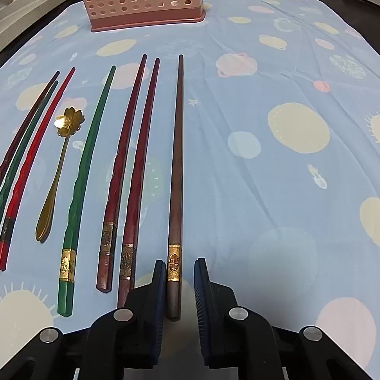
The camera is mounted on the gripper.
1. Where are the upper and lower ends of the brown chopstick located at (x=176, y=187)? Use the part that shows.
(x=181, y=54) and (x=173, y=321)
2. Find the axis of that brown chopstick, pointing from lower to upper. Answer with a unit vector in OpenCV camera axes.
[0.00, -0.86, 0.51]
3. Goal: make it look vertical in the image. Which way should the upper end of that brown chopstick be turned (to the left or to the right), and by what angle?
Turn it 2° to the left
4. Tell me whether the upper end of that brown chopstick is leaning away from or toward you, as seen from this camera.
Away from me
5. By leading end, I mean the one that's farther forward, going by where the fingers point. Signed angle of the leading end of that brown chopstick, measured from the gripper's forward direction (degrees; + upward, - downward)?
49
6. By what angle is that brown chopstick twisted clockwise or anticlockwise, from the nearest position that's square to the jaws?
1° clockwise
